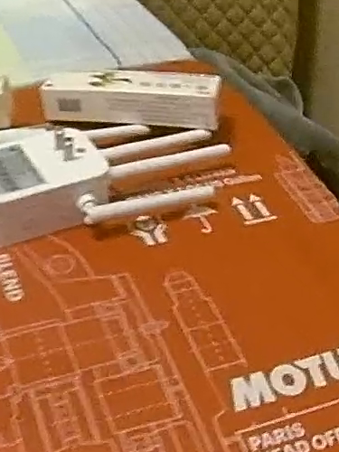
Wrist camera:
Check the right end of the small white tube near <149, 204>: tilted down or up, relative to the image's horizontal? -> up
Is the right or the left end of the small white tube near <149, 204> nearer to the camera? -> the left end
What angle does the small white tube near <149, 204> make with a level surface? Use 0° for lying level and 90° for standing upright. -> 4°
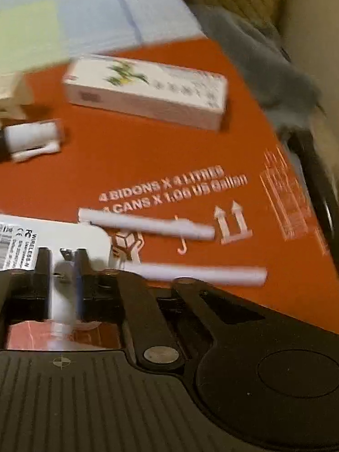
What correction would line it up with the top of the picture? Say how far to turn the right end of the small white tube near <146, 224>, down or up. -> turn it 8° up
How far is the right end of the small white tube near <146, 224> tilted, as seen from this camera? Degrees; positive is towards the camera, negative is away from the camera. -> -1
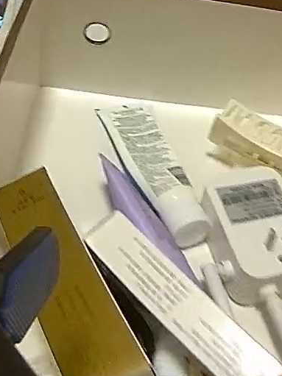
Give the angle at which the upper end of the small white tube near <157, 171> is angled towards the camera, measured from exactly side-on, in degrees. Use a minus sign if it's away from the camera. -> -46
